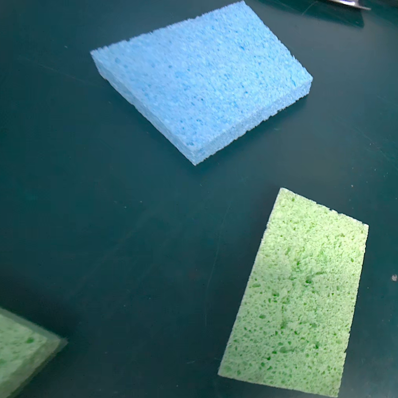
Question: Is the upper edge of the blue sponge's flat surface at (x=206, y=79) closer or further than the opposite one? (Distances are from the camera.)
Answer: Further

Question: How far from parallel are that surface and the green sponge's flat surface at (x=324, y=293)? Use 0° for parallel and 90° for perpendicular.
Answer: 1 degree

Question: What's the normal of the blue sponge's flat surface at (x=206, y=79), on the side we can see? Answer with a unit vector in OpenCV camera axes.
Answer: [-0.06, -0.42, -0.91]

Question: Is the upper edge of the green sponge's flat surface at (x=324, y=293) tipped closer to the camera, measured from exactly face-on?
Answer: No

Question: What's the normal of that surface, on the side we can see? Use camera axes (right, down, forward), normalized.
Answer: [-0.06, -0.42, -0.90]

